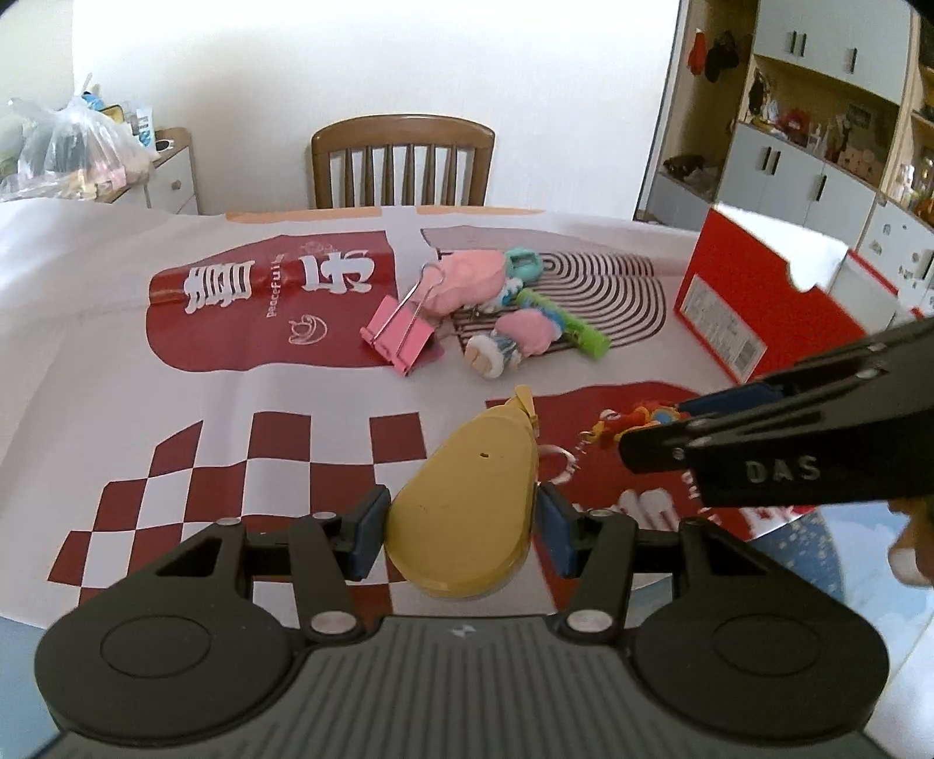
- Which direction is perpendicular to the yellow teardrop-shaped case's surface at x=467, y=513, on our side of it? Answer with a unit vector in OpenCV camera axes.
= (-0.16, -0.71, -0.69)
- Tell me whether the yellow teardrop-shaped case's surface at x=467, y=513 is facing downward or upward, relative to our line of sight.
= Upward
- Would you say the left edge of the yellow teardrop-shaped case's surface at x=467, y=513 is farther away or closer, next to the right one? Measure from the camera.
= Farther away
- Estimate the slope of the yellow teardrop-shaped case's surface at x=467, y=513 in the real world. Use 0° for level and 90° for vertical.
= 15 deg
